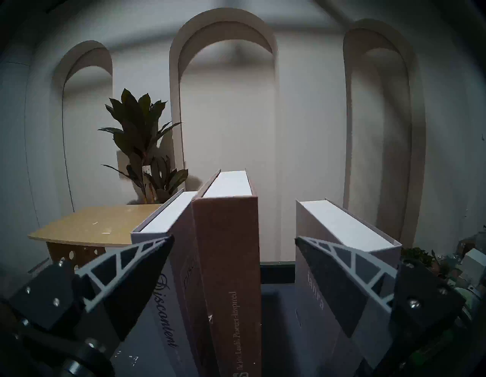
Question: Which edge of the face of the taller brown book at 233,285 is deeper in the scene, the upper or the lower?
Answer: Lower

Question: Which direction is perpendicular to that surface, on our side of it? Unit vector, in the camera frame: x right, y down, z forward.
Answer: [0.02, 0.21, -0.98]

